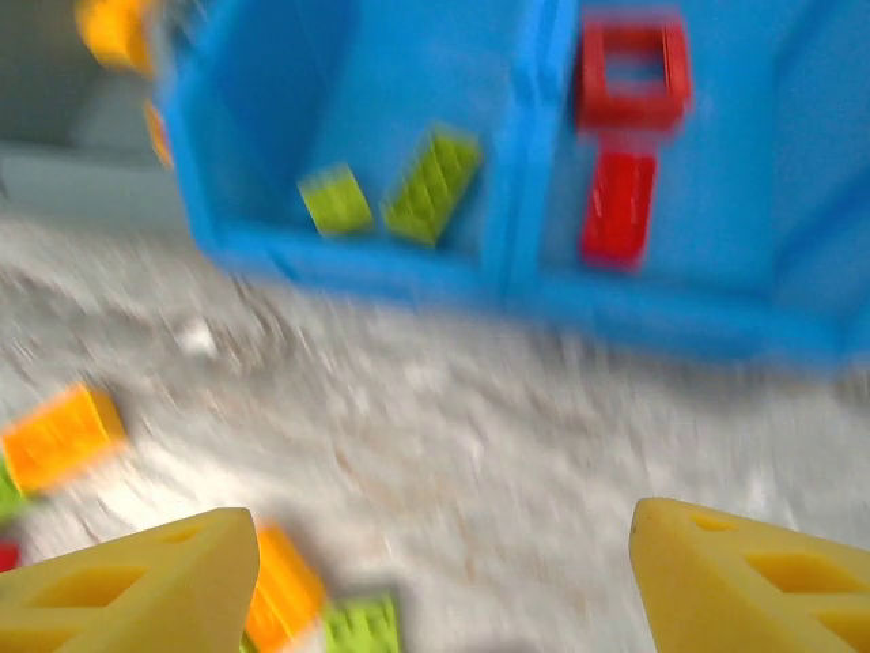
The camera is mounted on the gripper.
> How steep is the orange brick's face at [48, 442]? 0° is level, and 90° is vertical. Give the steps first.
Normal (right, down, forward): x=-0.01, y=-0.28, z=-0.96
Up: x=-0.09, y=-0.33, z=-0.94
Result: 6 degrees
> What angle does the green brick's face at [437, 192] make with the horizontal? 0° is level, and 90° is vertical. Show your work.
Normal (right, down, forward): x=-0.11, y=-0.33, z=-0.94
Up: x=-0.09, y=-0.33, z=-0.94
Result: 1 degree
